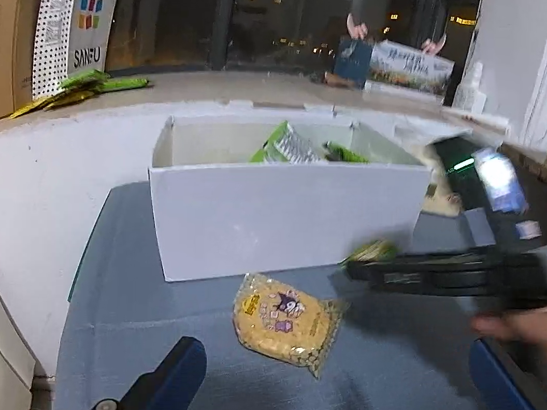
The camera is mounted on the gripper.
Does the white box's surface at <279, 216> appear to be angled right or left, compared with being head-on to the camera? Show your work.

Normal (right, down, forward): [0.21, 0.49, -0.85]
Result: right

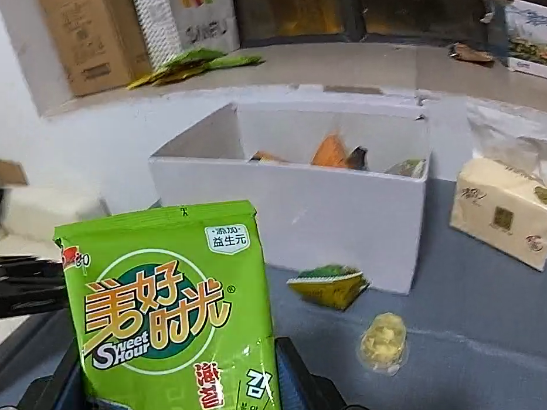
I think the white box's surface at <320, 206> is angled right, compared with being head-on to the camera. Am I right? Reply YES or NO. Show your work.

Normal (right, down, forward): [-0.39, 0.52, -0.76]
Result: NO

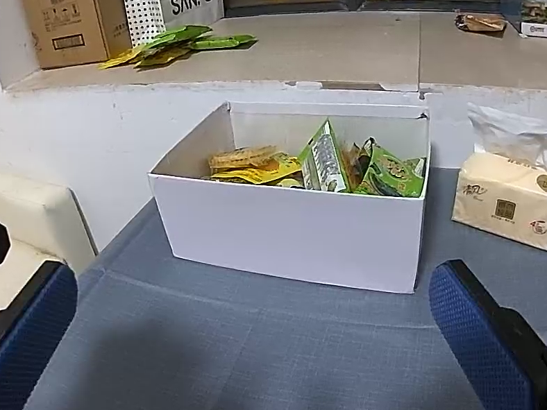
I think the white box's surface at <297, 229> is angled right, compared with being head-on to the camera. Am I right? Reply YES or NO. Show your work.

Normal (right, down, forward): [-0.33, 0.59, -0.74]
Result: NO

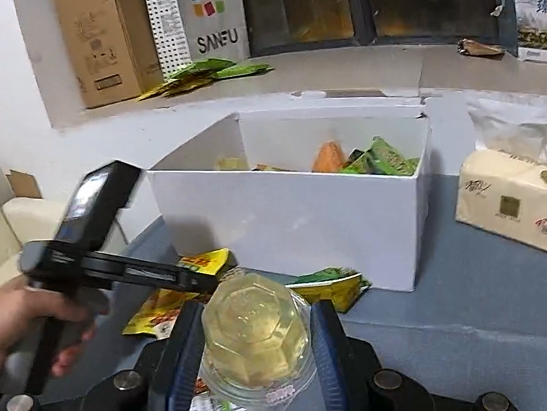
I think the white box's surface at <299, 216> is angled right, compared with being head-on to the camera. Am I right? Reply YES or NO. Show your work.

Normal (right, down, forward): [-0.41, 0.53, -0.75]
Result: NO

